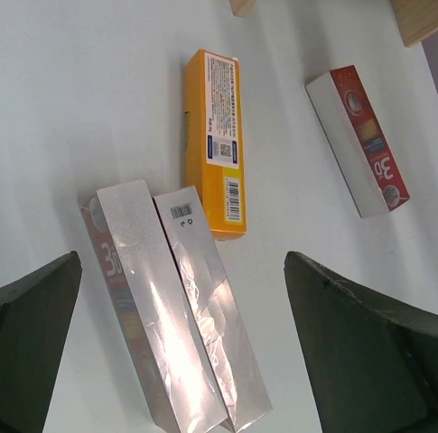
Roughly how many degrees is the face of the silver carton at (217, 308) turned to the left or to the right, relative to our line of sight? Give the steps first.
Normal (right, down, forward): x=0.54, y=-0.22, z=-0.82
Result: 32° to the right
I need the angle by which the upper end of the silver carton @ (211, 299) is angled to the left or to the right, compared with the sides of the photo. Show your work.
Ends: upper (173, 191); lower (255, 425)
Result: 19° to the left
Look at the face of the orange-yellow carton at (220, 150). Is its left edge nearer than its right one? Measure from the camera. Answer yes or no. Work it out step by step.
Normal (right, down, forward): x=0.52, y=-0.20, z=-0.83
Result: yes
